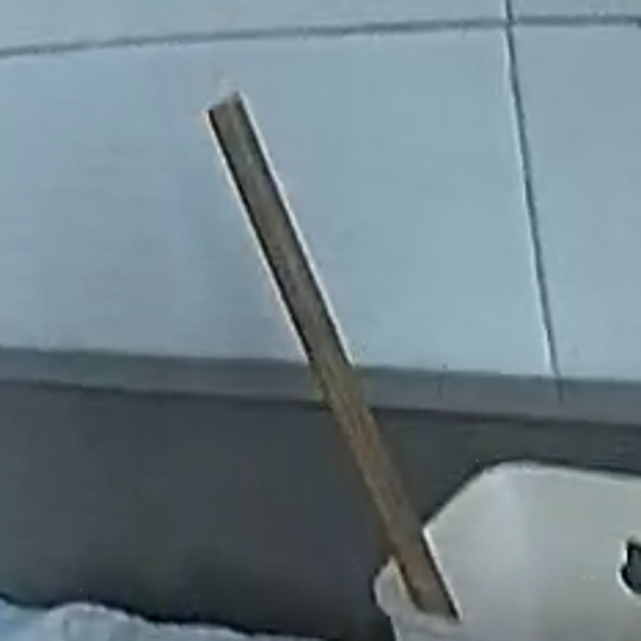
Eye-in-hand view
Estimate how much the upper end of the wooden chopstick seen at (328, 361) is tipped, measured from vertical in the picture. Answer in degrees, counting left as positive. 23
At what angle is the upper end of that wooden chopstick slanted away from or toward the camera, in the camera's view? Toward by 14 degrees
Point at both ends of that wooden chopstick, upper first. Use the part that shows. (222, 96) and (443, 622)
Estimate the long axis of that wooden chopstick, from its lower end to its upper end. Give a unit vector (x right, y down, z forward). [-0.38, -0.90, -0.22]
